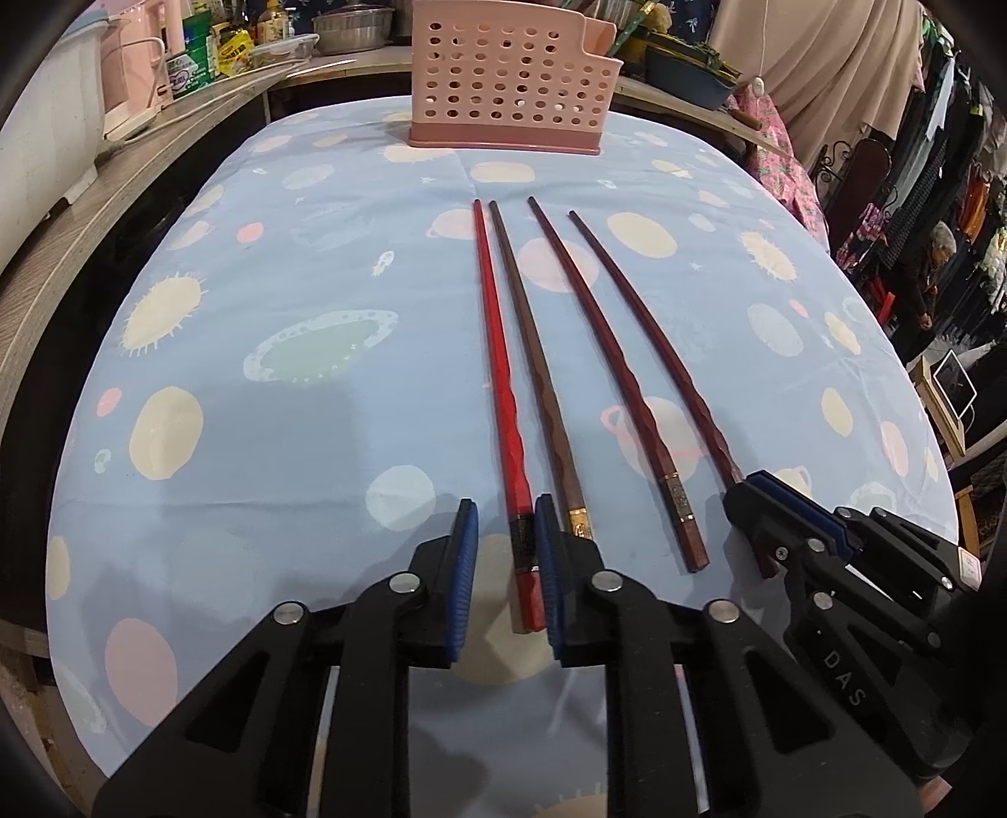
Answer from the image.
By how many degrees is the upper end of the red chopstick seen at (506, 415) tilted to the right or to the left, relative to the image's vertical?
8° left
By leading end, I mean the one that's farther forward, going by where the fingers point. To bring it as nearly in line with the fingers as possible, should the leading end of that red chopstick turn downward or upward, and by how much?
Turn it 45° down
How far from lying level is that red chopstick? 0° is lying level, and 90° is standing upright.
0°
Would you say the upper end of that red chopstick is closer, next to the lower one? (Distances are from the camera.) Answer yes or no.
No
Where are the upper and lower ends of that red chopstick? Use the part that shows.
(476, 199) and (536, 631)
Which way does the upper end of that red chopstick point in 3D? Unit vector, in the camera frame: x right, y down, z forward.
[-0.12, -0.86, 0.49]
